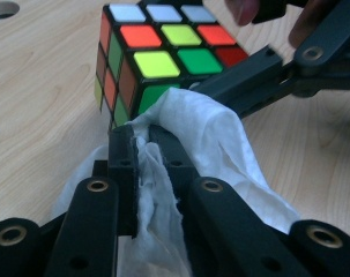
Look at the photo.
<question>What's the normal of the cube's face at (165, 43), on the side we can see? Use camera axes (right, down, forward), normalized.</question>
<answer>x=0.31, y=-0.56, z=-0.77</answer>
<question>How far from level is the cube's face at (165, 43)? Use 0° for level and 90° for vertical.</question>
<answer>7°</answer>
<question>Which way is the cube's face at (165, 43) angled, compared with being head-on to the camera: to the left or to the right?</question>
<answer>right</answer>
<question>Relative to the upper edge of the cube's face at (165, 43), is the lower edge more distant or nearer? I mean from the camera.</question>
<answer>nearer</answer>
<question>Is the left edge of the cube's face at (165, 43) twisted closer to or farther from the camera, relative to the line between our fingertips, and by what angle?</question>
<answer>closer by 7°</answer>
